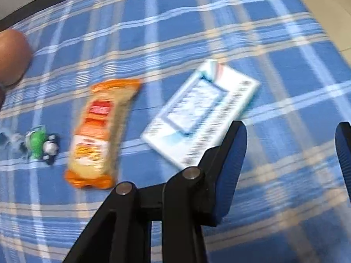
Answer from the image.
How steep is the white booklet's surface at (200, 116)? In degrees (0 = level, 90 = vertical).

1°

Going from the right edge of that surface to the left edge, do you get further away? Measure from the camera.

yep

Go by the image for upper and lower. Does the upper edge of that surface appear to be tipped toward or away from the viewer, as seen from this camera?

away

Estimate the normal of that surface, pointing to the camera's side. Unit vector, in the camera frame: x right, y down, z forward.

[-0.24, -0.42, -0.88]

